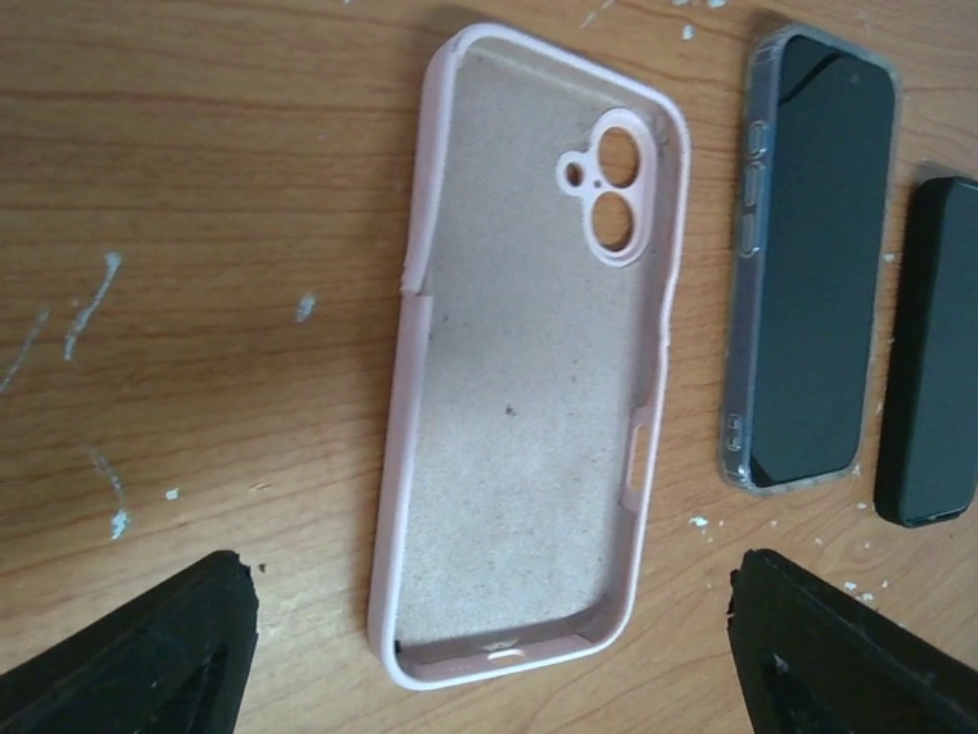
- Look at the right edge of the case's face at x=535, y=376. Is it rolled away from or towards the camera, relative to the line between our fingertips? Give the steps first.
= Normal (right, down, forward): x=0.52, y=0.10, z=-0.85
Line between the fingertips: x=1.00, y=-0.01, z=-0.01
Result: away
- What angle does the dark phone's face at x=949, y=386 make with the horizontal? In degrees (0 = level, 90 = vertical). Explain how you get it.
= Normal (right, down, forward): x=0.49, y=0.12, z=-0.86
Up: x=0.52, y=0.10, z=-0.85
Result: 2°
